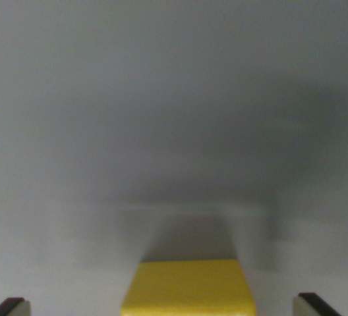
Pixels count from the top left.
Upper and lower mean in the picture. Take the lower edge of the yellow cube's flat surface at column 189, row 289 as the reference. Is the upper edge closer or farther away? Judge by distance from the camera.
farther away
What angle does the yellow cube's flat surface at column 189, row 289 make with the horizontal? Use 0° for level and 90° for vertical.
90°
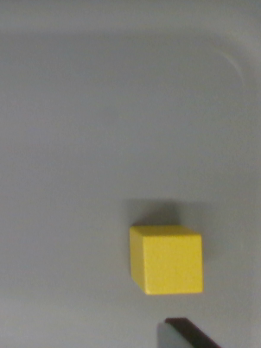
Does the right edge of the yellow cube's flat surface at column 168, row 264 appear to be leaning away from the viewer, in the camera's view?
yes
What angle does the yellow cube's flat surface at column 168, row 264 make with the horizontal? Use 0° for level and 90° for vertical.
2°
